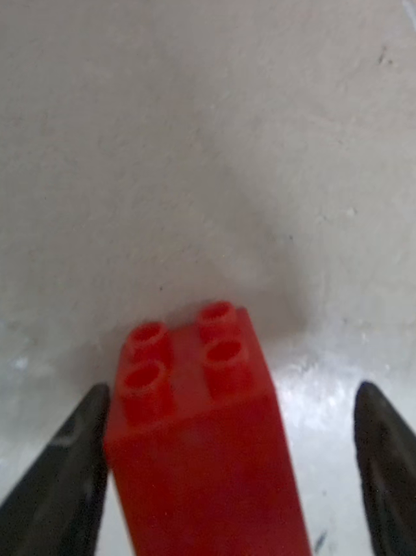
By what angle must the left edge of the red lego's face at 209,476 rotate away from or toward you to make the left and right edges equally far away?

Turn it away from me by 6°

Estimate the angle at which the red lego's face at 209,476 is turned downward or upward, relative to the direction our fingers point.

Upward by 21°

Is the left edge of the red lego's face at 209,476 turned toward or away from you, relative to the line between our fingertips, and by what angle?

Toward me by 6°

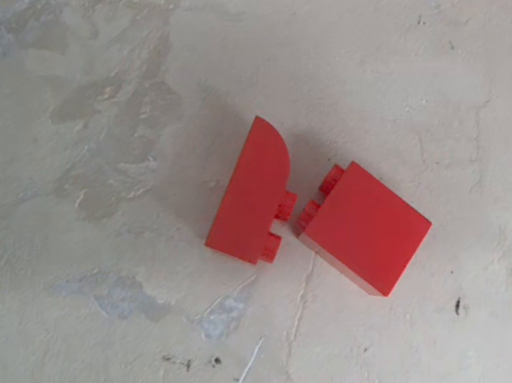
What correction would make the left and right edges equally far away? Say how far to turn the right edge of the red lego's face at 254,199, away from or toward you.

Turn it away from me by 1°

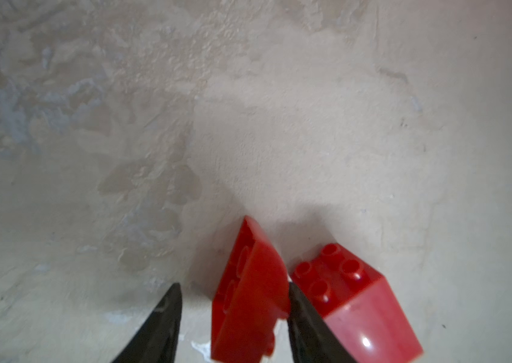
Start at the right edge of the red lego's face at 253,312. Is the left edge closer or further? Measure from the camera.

Closer

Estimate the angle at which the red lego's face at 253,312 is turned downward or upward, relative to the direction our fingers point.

Upward by 27°

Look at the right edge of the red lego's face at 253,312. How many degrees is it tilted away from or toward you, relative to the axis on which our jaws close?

Away from me by 3°

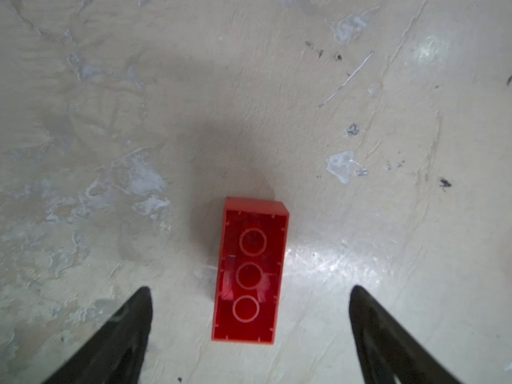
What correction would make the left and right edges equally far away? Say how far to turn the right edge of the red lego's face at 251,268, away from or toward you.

Turn it toward me by 1°

